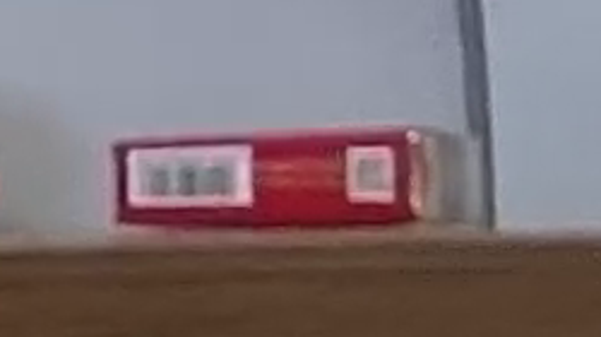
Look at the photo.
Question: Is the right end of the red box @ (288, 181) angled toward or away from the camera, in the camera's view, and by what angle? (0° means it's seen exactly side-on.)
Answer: 23 deg toward

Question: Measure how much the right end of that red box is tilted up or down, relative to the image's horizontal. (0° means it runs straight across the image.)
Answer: 2 deg up

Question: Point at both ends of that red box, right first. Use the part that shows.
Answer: (463, 175) and (112, 187)

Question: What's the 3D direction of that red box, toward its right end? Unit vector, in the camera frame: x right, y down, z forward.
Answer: x=0.92, y=-0.05, z=-0.39

